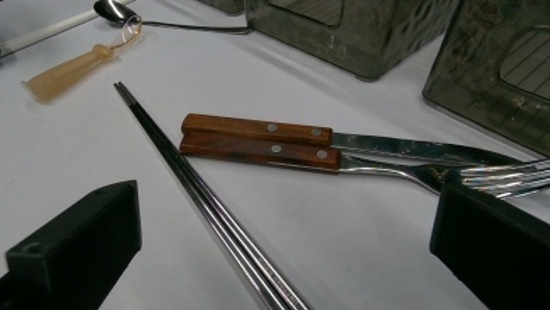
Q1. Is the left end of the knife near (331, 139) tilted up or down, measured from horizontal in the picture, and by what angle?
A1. Up by 7 degrees.

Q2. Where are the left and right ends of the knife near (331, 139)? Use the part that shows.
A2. (182, 121) and (519, 163)

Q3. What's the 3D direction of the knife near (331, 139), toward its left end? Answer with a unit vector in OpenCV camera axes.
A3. x=-0.99, y=-0.14, z=0.10

